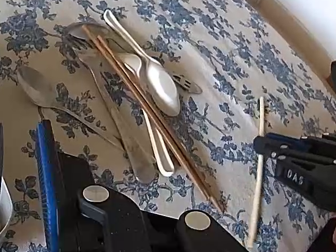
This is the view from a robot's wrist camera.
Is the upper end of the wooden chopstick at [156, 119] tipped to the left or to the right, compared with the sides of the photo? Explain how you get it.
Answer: Ends: upper [85, 25]; lower [220, 215]
Result: To the left
